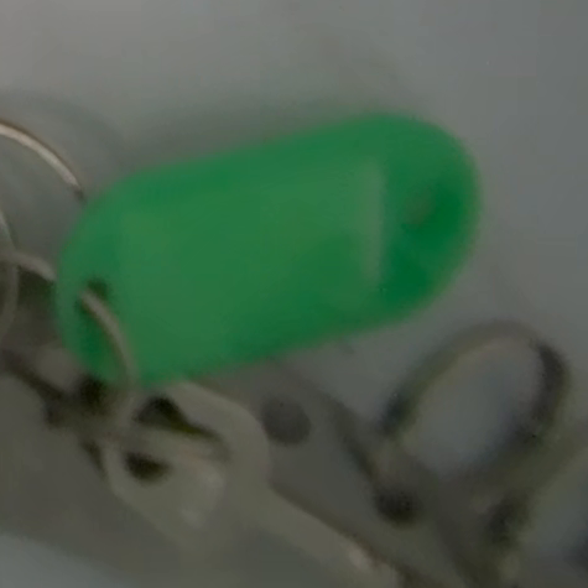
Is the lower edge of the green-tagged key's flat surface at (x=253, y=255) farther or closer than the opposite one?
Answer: farther
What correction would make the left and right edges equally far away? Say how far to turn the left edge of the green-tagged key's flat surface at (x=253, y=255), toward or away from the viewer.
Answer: turn it away from the viewer by 40 degrees
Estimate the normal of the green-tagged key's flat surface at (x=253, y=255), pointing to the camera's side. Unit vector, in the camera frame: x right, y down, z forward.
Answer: (0.63, 0.32, -0.71)
